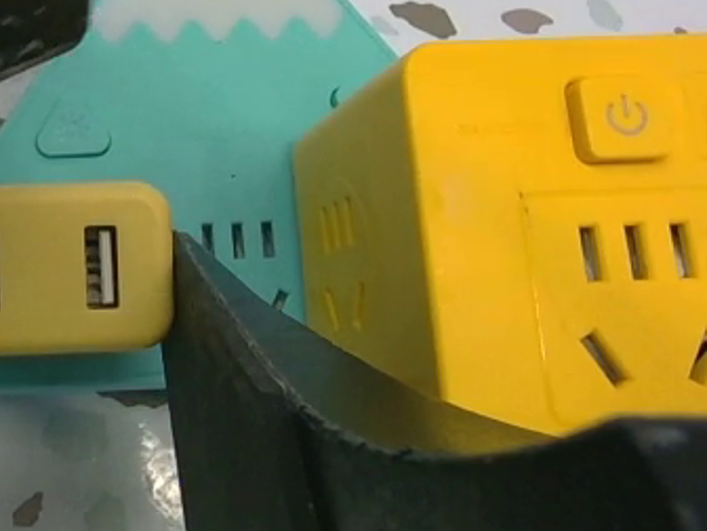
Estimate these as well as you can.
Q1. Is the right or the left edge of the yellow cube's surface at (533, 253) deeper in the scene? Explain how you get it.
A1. Normal (right, down, forward): x=0.32, y=-0.12, z=-0.94
Result: right

